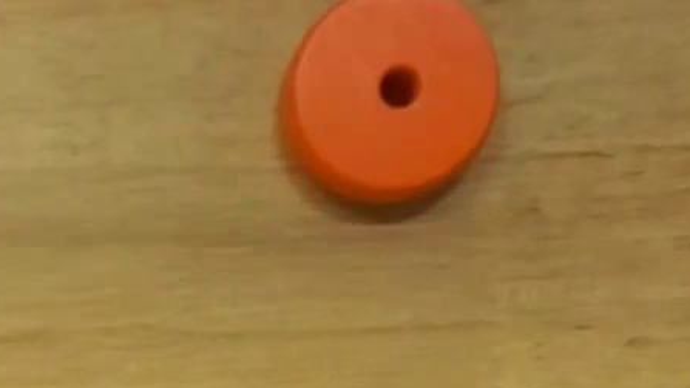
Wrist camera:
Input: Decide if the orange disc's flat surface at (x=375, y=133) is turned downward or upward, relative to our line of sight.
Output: up
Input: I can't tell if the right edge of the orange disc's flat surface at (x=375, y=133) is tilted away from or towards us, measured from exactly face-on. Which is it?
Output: away
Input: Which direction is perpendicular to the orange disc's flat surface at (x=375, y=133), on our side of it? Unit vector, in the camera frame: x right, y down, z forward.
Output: (0.19, -0.21, -0.96)
